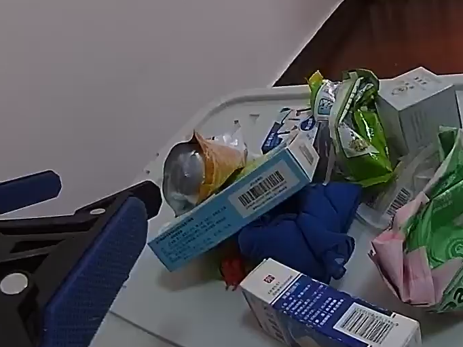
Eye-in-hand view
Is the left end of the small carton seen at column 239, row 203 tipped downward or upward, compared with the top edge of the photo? downward
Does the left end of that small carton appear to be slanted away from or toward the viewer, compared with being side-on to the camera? away from the viewer
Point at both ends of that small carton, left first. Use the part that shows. column 157, row 257 and column 320, row 147
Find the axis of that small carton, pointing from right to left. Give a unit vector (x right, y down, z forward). [-0.76, 0.54, 0.36]
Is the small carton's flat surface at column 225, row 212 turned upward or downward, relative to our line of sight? downward
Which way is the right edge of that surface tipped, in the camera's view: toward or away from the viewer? toward the viewer
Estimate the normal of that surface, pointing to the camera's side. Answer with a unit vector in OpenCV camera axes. [-0.26, 0.26, -0.93]
